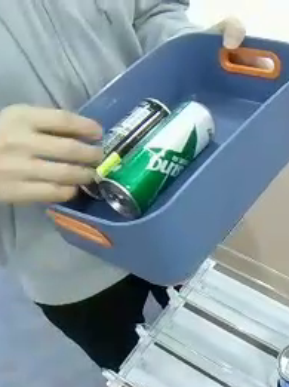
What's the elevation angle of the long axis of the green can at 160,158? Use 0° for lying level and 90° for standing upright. 3°
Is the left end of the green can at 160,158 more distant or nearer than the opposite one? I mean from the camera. nearer
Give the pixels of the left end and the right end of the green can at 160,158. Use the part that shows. 112,207 and 209,111
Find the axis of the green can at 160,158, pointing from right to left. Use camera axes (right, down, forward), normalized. (-0.61, 0.65, -0.44)
